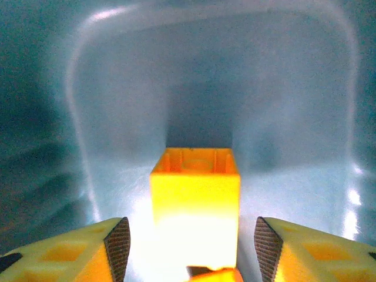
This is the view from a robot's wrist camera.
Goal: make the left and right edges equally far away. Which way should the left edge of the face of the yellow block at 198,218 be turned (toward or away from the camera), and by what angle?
Turn it 4° toward the camera.

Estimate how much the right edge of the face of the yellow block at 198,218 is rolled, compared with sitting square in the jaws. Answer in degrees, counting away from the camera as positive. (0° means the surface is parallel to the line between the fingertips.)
-5

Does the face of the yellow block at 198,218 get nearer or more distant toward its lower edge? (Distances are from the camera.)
More distant.

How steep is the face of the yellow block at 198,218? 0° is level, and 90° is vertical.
3°.

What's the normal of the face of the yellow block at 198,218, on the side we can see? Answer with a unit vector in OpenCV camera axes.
x=-0.10, y=0.25, z=-0.96

